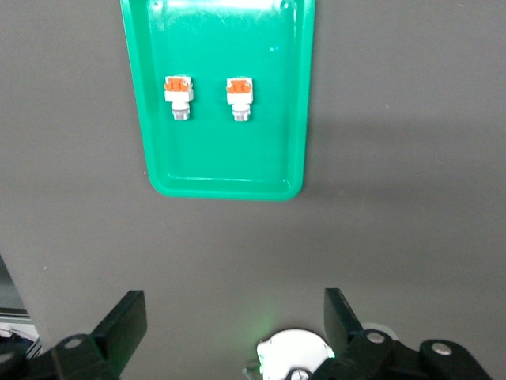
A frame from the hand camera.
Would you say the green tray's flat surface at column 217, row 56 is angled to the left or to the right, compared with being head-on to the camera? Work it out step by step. Normal (right, down, forward): [-0.09, 0.42, -0.90]
Result: To the left
